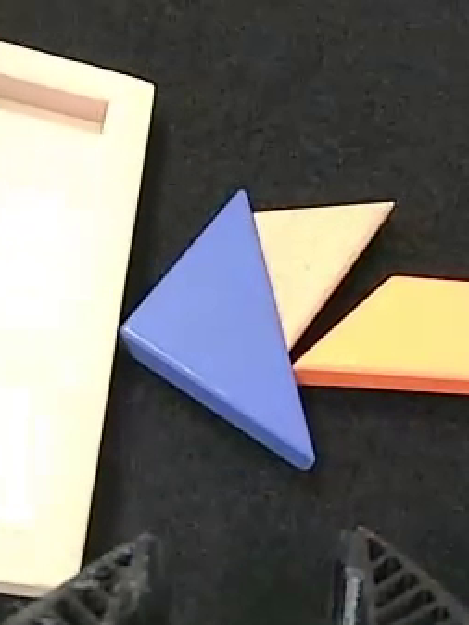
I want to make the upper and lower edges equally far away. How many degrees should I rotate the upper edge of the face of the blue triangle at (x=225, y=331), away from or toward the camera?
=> turn it 30 degrees toward the camera
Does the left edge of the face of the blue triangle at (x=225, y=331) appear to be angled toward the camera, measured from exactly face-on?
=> yep
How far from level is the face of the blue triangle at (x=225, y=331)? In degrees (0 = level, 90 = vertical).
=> 2 degrees
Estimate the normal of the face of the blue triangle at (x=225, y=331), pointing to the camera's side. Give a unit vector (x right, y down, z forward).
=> x=0.16, y=-0.52, z=-0.84
